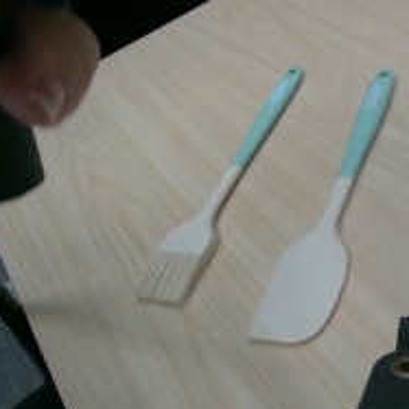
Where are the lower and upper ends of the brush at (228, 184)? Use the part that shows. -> (155, 305) and (299, 67)
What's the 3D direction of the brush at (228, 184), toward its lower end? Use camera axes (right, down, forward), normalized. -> [-0.45, 0.77, -0.46]
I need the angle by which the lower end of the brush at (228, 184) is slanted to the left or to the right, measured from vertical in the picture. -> 31° left.
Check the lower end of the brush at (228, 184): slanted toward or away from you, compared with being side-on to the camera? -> Toward.
